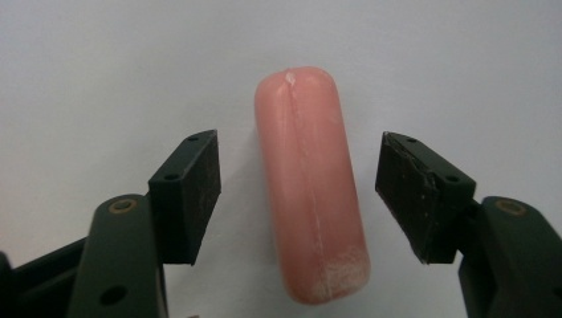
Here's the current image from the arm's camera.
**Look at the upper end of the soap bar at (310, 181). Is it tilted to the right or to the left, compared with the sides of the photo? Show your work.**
Ends: upper (289, 69); lower (332, 301)
Result: To the left.

